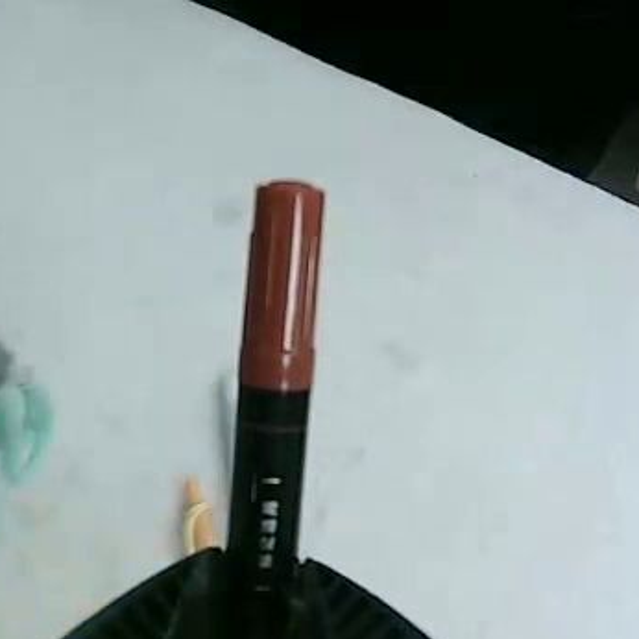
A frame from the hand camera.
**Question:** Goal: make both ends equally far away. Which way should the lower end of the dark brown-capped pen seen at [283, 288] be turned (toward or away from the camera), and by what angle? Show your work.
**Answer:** Ends: lower [273, 389]; upper [293, 182]
Axis, upper to lower (right, down, forward): (-0.10, 0.99, -0.08)
Result: turn it away from the camera by 7°

